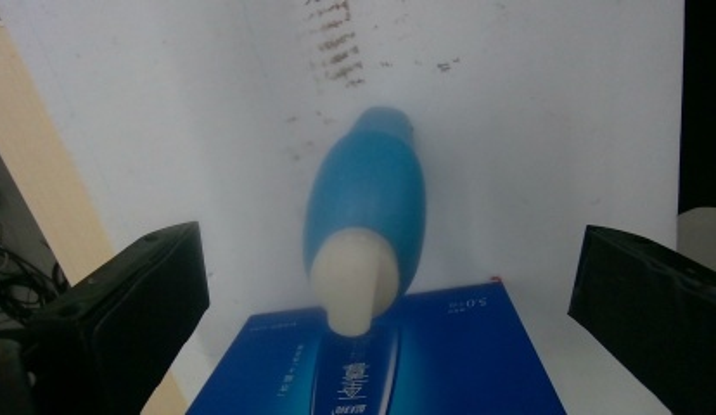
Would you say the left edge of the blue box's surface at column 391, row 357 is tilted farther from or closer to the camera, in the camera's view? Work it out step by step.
Normal (right, down, forward): x=-0.21, y=-0.93, z=-0.31
Result: farther from the camera
